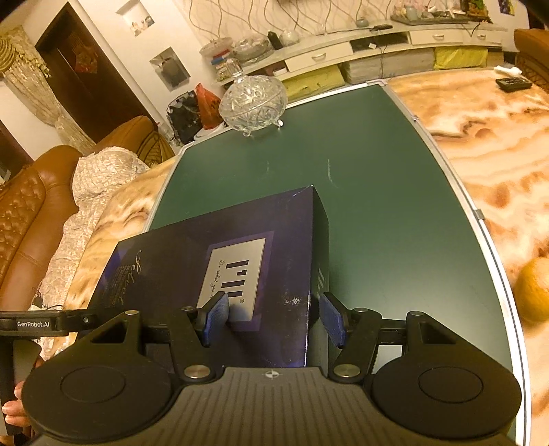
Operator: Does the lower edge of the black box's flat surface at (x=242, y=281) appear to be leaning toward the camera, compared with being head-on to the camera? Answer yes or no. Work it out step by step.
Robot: Normal (right, down, forward): (-0.37, -0.63, -0.68)
Result: Yes.
